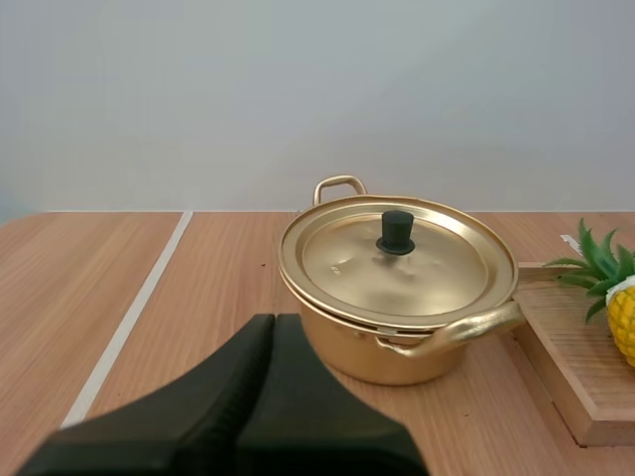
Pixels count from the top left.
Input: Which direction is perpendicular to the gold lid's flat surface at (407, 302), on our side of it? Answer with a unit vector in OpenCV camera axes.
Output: x=0.01, y=-0.85, z=-0.52
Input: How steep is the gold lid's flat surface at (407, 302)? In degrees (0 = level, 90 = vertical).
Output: 1 degree
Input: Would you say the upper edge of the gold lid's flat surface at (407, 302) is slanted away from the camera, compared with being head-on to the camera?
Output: Yes
